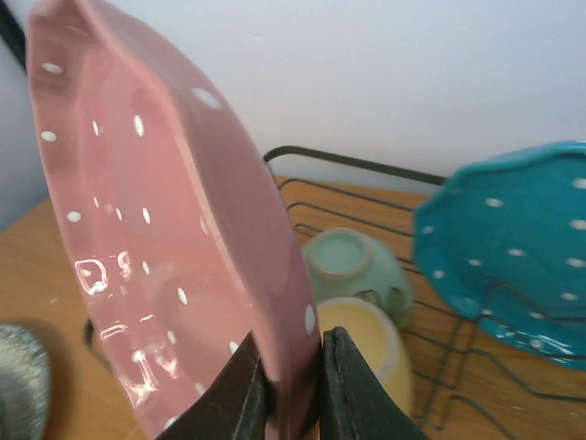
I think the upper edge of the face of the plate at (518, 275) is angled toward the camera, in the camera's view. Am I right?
yep
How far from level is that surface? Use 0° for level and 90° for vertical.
89°
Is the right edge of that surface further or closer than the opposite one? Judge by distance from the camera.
closer
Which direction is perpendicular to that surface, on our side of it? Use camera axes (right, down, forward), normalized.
[-0.56, 0.62, -0.56]
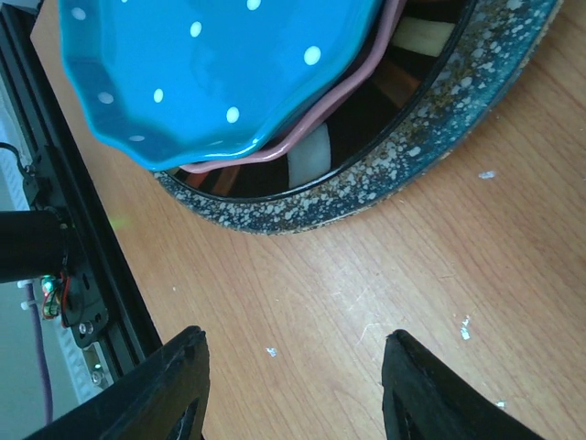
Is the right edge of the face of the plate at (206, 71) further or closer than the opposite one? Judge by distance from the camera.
closer
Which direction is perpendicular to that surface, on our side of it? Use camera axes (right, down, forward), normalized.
[-0.50, 0.03, -0.87]
